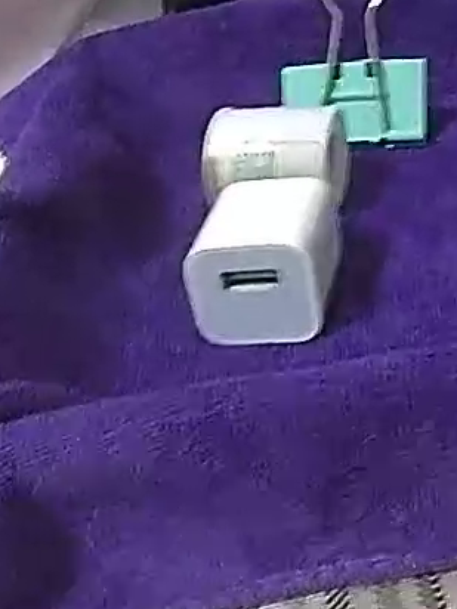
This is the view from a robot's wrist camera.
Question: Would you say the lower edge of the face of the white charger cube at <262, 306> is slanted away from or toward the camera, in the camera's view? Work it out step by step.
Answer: Normal (right, down, forward): [-0.21, 0.55, -0.81]
Result: Away.

